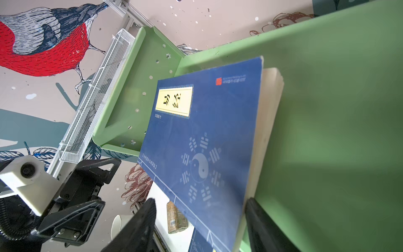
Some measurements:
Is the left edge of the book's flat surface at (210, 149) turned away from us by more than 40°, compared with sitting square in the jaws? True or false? true
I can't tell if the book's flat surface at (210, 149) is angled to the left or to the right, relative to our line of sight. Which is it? left
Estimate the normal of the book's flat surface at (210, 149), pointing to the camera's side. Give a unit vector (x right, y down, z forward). (-0.74, -0.17, -0.65)
